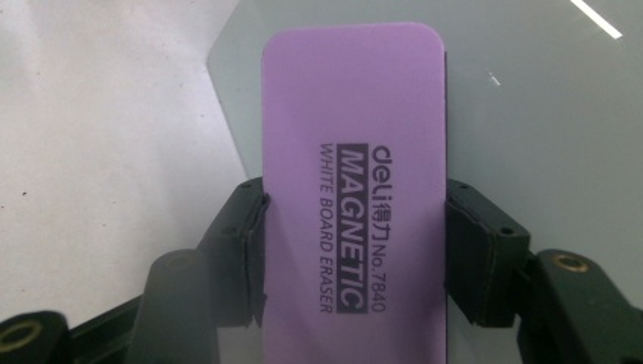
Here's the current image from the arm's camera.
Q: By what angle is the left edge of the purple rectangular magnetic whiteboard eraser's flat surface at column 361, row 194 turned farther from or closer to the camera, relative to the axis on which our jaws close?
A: farther from the camera by 5 degrees
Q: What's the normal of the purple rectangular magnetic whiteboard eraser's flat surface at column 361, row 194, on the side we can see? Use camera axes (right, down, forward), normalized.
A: x=-0.08, y=-0.03, z=-1.00
